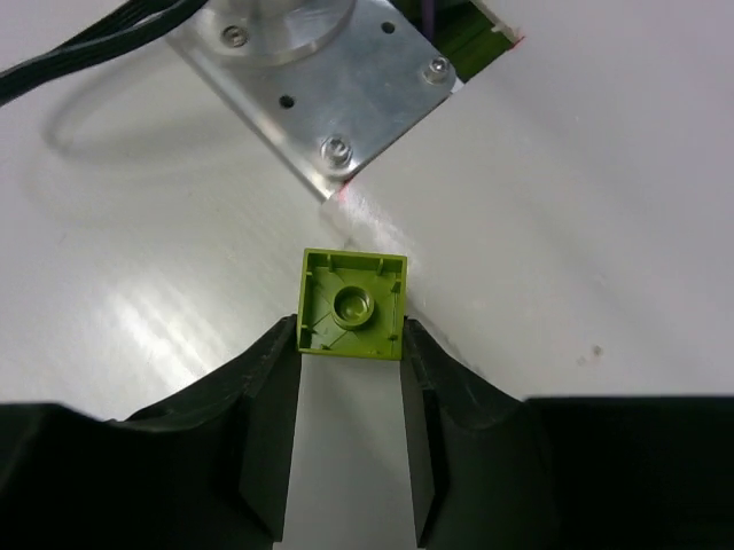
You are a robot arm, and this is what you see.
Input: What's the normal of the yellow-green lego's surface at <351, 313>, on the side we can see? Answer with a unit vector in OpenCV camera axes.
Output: [0.05, -0.21, -0.98]
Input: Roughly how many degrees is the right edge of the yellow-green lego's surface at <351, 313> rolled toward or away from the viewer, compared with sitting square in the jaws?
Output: Away from the viewer by 3°
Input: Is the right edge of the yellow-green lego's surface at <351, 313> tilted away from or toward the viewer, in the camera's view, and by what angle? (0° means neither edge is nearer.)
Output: Away from the viewer by 1°
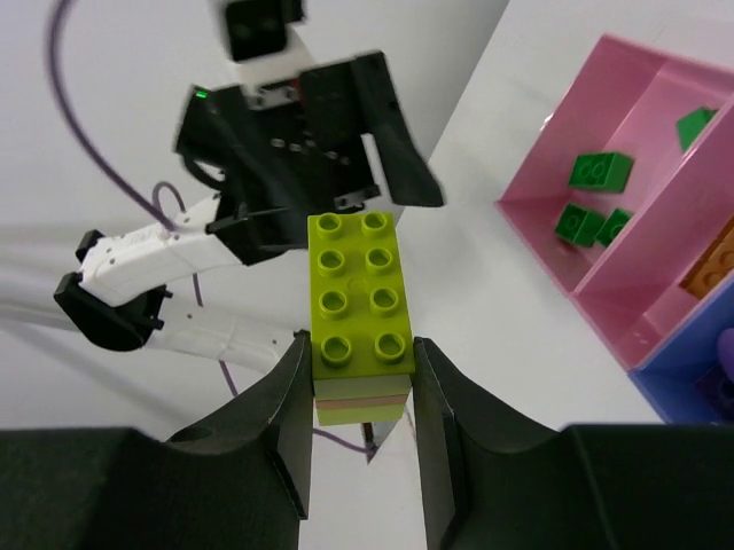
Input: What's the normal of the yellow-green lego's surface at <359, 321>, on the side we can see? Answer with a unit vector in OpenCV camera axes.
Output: [-0.02, -0.59, -0.80]
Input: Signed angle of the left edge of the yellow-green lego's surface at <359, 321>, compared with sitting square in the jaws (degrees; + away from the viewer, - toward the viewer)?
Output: 1
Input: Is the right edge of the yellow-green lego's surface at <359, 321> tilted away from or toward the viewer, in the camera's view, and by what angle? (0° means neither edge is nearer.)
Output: Toward the viewer by 3°
